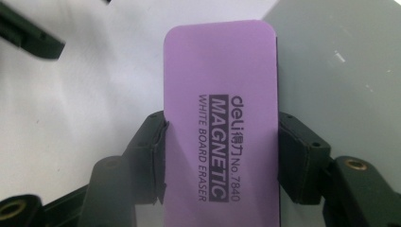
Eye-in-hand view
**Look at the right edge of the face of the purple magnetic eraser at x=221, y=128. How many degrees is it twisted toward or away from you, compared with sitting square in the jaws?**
9 degrees toward

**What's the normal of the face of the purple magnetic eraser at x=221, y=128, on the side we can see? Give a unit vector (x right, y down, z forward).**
[-0.14, -0.04, -0.99]

